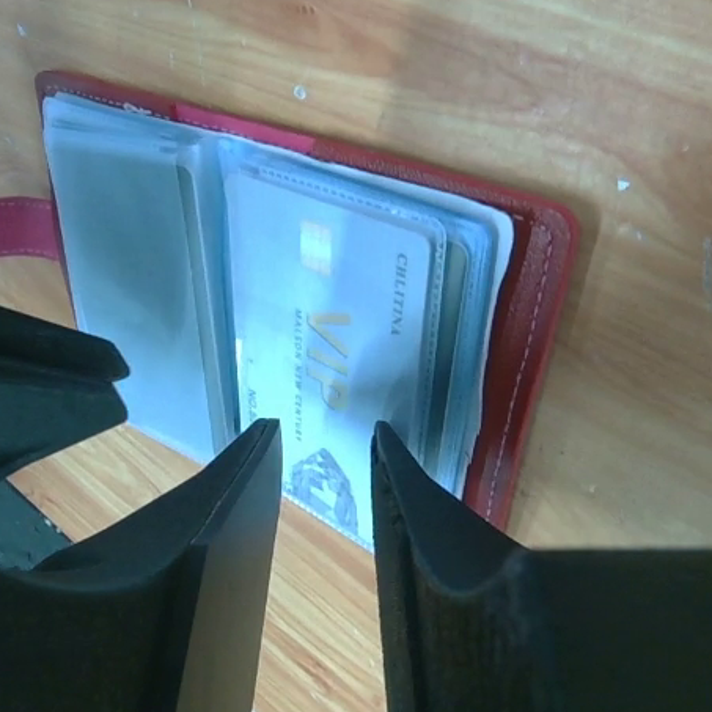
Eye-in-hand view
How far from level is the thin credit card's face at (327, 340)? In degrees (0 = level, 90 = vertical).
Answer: 1°
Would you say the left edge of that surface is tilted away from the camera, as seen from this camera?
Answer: Yes
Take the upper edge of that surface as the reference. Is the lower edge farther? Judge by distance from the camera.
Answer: Yes
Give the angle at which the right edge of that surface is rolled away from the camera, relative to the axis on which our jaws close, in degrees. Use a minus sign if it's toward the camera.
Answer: -36
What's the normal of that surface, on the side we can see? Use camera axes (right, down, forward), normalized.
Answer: (-0.59, 0.41, -0.70)
